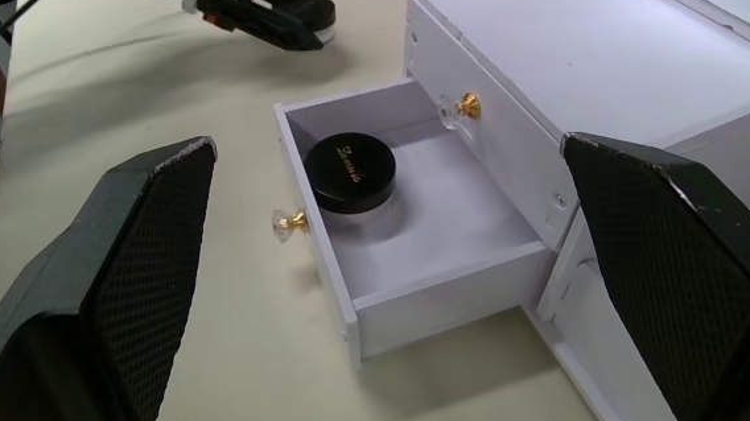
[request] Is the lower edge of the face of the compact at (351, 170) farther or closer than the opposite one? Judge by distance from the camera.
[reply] closer
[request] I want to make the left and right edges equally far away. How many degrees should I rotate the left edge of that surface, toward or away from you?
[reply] turn it 2° toward me
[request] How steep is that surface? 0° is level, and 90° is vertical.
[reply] 5°
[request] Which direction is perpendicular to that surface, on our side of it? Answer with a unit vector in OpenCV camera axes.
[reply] x=0.01, y=-0.57, z=-0.82
